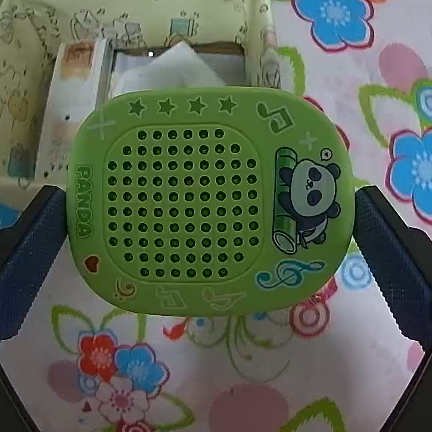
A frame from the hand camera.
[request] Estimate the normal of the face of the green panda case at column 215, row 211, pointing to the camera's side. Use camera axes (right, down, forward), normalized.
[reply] (0.00, 0.06, -1.00)
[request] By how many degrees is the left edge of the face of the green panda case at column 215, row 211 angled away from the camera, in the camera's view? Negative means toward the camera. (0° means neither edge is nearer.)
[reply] 0
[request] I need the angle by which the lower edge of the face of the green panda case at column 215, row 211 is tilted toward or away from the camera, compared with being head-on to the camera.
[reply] 3 degrees away from the camera
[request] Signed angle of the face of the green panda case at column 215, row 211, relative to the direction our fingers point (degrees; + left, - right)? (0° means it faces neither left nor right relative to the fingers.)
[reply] 1
